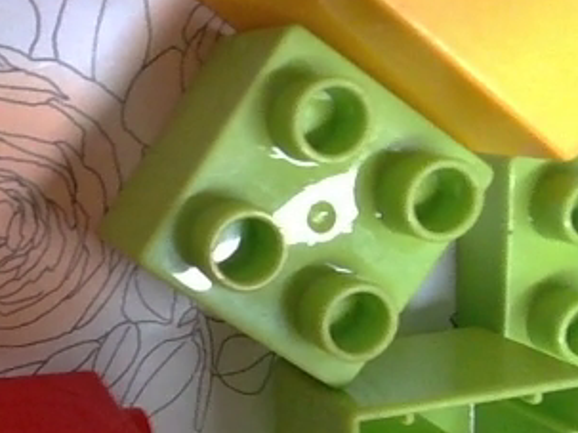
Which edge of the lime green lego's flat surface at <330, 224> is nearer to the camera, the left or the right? The left edge
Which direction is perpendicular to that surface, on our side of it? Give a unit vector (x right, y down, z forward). x=0.45, y=0.21, z=-0.87
